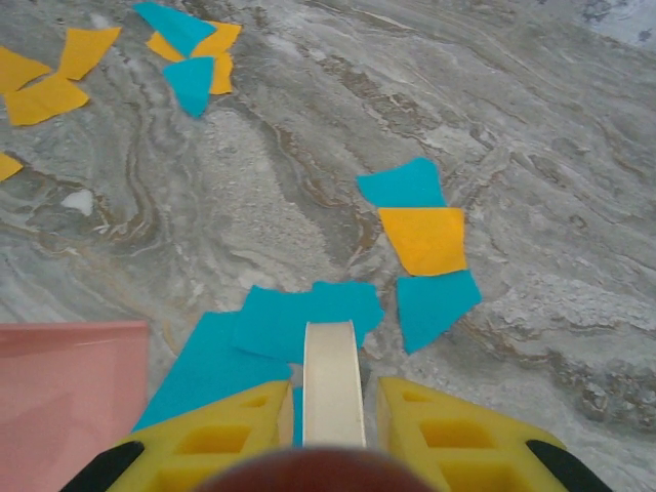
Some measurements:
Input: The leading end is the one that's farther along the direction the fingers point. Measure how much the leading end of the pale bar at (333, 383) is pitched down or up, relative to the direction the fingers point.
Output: up by 9 deg
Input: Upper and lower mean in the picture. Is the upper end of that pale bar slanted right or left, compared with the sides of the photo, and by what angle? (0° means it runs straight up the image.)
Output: left by 5 deg
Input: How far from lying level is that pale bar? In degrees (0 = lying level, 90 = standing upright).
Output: 30 deg
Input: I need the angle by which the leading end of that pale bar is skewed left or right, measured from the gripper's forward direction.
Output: left by 3 deg
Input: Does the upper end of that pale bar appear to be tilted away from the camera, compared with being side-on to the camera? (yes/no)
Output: yes
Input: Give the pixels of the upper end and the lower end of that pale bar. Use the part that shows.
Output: (327, 321) and (338, 450)
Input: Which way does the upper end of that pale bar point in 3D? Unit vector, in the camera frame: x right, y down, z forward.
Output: (-0.06, -0.56, 0.82)
